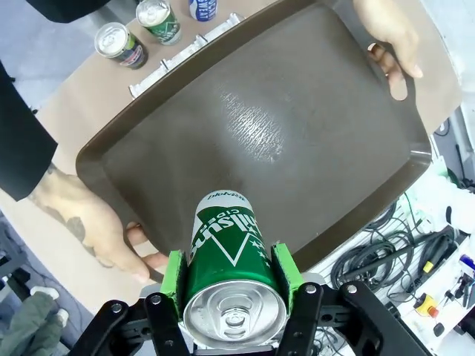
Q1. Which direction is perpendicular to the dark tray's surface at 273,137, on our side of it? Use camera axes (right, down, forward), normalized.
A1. x=0.08, y=0.22, z=-0.97

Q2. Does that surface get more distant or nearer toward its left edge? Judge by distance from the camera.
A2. Nearer

